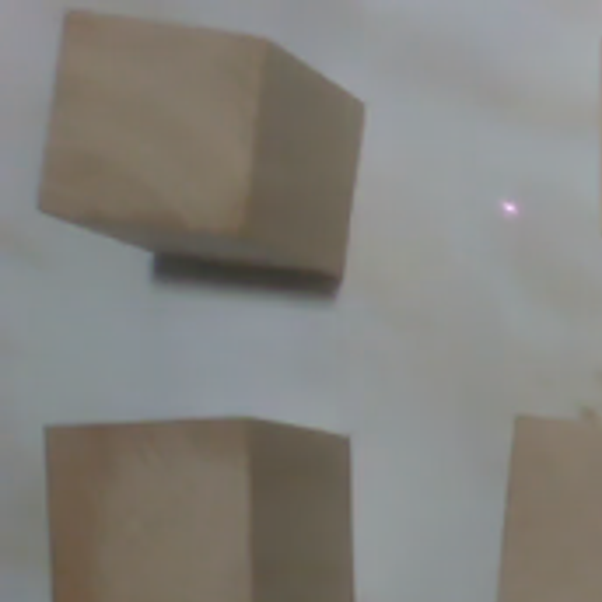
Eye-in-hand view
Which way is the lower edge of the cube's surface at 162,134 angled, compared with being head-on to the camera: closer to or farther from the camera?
Closer to the camera
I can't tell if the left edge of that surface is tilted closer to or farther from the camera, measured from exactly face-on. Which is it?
Farther from the camera
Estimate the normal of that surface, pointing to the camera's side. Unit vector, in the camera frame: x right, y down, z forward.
(-0.46, -0.13, -0.88)
